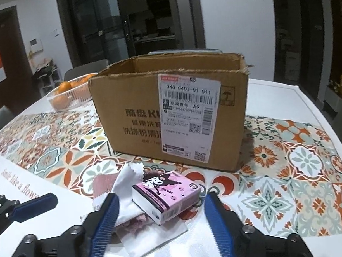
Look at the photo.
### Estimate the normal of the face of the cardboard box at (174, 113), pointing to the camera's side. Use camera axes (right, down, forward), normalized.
[-0.34, 0.55, -0.76]

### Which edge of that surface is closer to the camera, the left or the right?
The right edge

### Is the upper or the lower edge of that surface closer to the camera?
The upper edge

